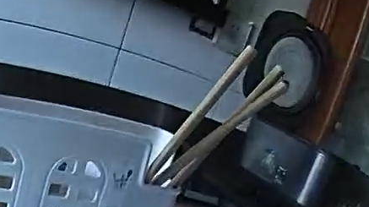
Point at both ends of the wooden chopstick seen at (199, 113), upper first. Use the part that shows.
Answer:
(253, 46) and (144, 181)
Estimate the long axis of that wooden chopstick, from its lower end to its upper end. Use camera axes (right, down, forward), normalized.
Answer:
(0.59, -0.76, -0.27)
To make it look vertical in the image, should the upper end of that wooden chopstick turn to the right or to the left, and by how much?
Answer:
turn it 39 degrees left
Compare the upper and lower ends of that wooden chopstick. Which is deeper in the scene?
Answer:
lower
